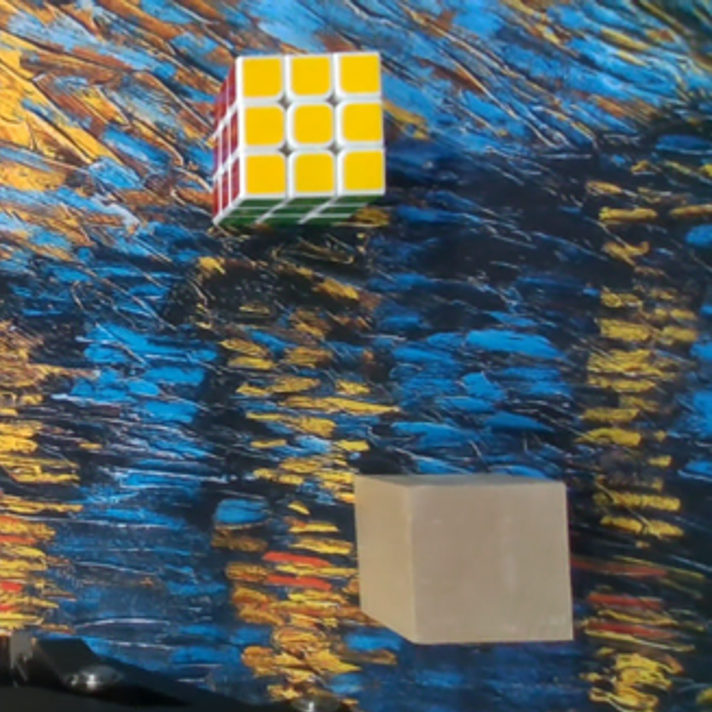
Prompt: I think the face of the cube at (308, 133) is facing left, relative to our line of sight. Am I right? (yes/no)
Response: no

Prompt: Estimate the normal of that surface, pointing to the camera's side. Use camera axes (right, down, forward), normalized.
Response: [0.30, -0.07, -0.95]

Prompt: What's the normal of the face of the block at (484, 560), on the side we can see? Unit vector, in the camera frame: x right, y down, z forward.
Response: [0.32, -0.04, -0.95]

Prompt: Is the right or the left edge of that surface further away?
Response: the right edge

